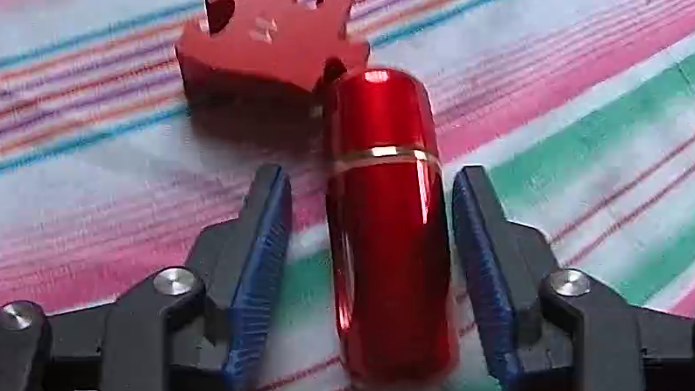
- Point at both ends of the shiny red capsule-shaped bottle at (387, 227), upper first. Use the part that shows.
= (378, 67) and (397, 384)
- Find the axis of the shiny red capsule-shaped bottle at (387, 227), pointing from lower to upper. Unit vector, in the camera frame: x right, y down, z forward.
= x=-0.03, y=-0.97, z=0.22
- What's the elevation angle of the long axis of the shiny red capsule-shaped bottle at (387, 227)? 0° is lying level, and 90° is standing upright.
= 1°
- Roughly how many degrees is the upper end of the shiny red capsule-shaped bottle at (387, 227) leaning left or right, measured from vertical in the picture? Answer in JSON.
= {"direction": "left", "degrees": 3}
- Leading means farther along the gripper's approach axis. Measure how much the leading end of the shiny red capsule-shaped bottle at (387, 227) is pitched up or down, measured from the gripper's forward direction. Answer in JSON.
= {"direction": "up", "degrees": 45}
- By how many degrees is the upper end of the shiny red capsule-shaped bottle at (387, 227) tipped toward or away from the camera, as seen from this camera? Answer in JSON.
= {"direction": "away", "degrees": 10}
